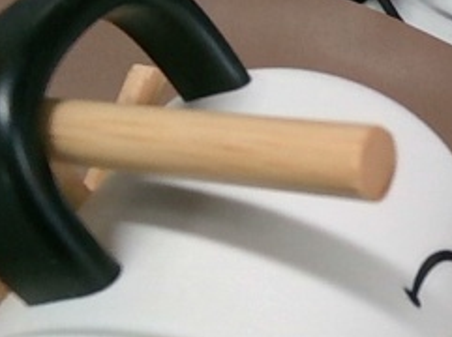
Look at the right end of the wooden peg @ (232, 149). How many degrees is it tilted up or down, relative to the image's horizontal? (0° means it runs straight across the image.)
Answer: 6 degrees down
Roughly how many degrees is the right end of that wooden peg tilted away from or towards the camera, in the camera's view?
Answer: 38 degrees towards
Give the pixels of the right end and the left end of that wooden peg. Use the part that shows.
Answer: (394, 167) and (44, 129)
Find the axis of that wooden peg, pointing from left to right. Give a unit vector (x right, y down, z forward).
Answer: [0.80, 0.10, -0.59]
